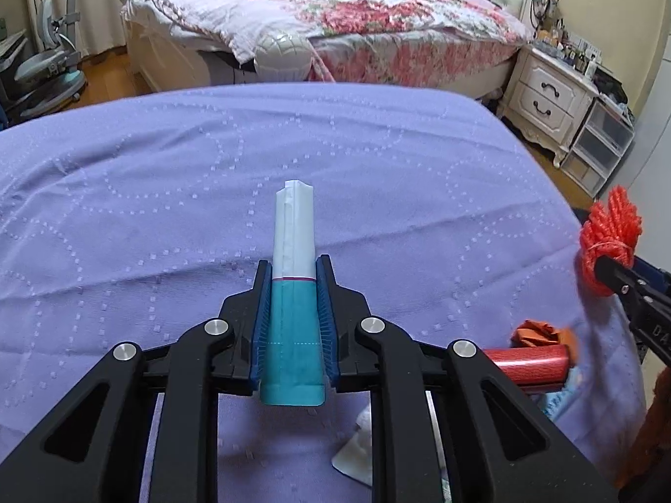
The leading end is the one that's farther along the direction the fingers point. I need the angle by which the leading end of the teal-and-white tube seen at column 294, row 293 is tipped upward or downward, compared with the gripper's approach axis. Upward by 32 deg.
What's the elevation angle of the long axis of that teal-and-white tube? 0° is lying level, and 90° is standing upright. 0 deg.
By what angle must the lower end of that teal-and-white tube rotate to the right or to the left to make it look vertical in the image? Turn it to the right by 1 deg.
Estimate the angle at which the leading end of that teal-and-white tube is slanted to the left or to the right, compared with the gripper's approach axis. To the right by 1 deg.
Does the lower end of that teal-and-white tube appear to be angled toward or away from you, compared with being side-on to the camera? Toward me.
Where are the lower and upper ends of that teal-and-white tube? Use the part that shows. column 293, row 406 and column 295, row 180
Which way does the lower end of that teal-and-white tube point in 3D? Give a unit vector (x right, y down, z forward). x=0.07, y=0.85, z=-0.52
